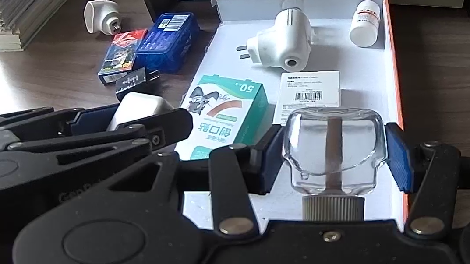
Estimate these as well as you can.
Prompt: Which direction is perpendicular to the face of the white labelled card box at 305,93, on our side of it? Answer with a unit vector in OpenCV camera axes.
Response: x=-0.29, y=-0.57, z=-0.77

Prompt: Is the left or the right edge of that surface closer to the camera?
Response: Right

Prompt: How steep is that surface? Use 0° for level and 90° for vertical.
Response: 1 degree

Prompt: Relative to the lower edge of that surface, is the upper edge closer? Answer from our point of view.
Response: No

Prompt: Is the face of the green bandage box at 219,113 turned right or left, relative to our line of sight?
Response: Left

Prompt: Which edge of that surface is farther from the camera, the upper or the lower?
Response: Upper

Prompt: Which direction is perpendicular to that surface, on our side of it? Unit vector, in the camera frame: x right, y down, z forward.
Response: x=-0.28, y=-0.58, z=-0.77

